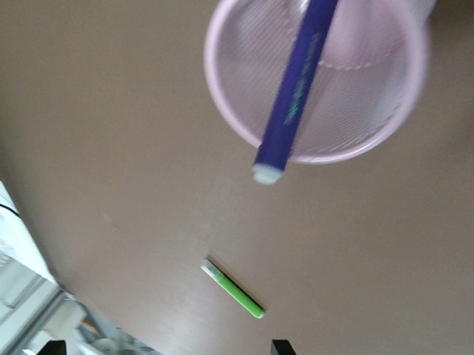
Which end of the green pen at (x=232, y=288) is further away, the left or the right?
Right
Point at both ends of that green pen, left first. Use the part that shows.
(x=202, y=262) and (x=262, y=316)
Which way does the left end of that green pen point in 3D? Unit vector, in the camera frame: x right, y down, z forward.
[-0.68, -0.69, -0.23]
